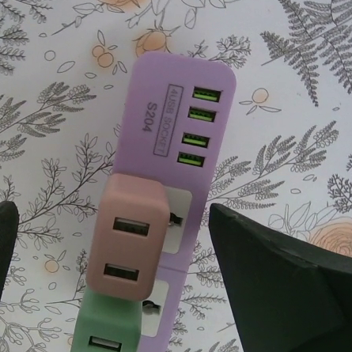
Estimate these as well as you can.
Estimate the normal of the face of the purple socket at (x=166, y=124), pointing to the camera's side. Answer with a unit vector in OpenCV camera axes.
[0.14, 0.18, -0.97]
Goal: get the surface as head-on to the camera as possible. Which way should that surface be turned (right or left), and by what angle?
Turn it left by 6 degrees
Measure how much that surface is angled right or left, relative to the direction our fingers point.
Left by 4 degrees
